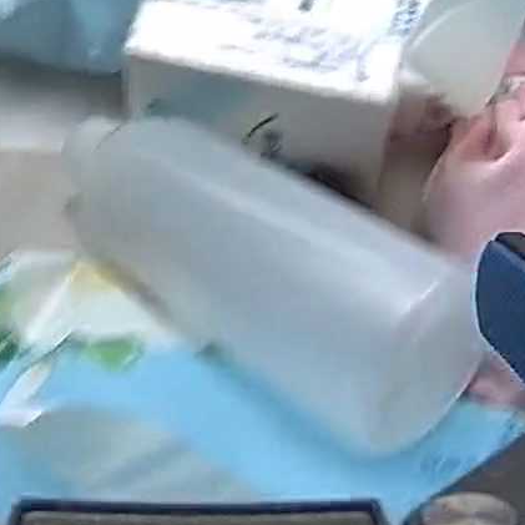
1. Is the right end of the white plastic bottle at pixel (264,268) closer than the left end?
Yes
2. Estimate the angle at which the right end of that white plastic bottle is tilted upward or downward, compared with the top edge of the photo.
33 degrees down
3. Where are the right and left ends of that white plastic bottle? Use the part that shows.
(461,392) and (71,137)
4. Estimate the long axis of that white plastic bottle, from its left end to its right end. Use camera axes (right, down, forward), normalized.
x=0.69, y=0.46, z=-0.55
